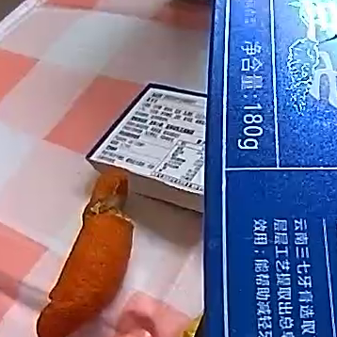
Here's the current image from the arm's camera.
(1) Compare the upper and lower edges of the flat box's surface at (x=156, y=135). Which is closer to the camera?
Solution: lower
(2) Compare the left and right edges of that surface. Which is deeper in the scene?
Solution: left
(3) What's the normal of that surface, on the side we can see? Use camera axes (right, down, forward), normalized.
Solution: x=-0.38, y=-0.71, z=-0.59
